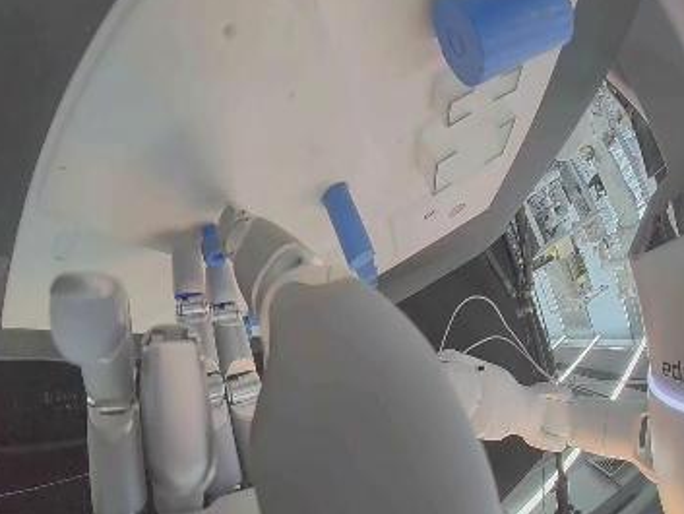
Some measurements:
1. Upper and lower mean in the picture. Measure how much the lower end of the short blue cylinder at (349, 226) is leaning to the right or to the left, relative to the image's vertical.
22° right
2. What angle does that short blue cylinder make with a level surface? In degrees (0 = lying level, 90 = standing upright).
86°
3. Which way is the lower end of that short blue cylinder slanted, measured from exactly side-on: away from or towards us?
towards
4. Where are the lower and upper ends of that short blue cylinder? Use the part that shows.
(365, 266) and (333, 186)
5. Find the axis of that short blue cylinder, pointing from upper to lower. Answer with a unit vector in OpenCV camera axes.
x=0.37, y=0.84, z=-0.40
